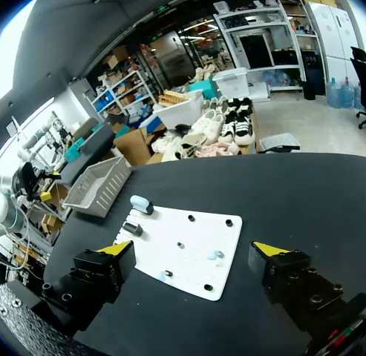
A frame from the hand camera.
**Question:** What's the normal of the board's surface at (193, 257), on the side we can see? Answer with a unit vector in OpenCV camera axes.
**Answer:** (-0.43, -0.67, -0.61)

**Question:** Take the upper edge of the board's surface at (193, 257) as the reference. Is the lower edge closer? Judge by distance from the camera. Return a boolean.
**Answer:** True

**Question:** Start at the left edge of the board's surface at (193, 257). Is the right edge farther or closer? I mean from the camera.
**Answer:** Closer

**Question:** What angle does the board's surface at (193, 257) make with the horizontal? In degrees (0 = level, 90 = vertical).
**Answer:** 0 degrees

